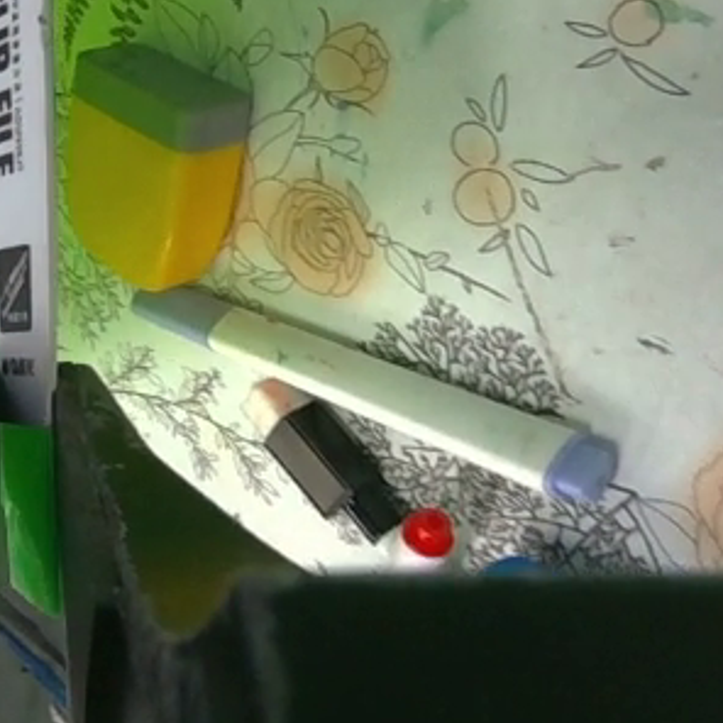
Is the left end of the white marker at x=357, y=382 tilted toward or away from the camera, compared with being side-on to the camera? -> away
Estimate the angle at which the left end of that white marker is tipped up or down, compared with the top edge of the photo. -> 22 degrees up
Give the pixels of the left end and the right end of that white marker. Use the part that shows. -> x=135, y=292 and x=610, y=484
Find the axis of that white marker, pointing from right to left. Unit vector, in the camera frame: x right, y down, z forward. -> (-0.78, -0.30, 0.55)
